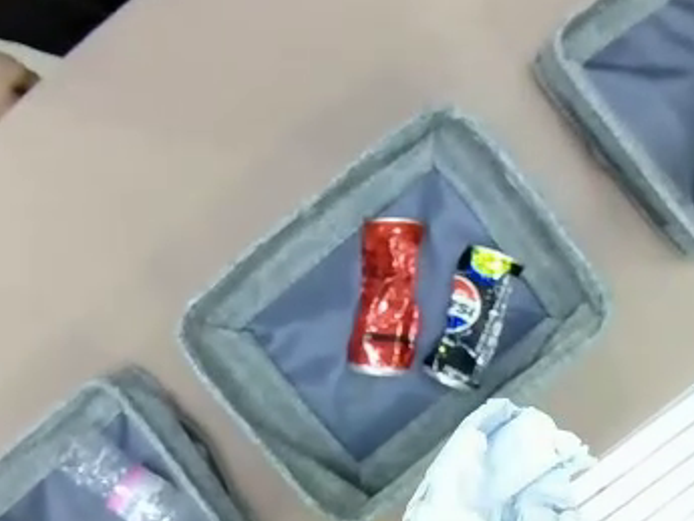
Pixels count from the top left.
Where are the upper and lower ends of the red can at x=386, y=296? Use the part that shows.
x=391, y=216 and x=381, y=376
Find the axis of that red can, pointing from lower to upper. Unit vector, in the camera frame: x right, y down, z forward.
(0.06, -1.00, 0.03)
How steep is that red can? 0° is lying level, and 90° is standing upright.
0 degrees
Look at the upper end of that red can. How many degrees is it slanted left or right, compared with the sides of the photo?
4 degrees right
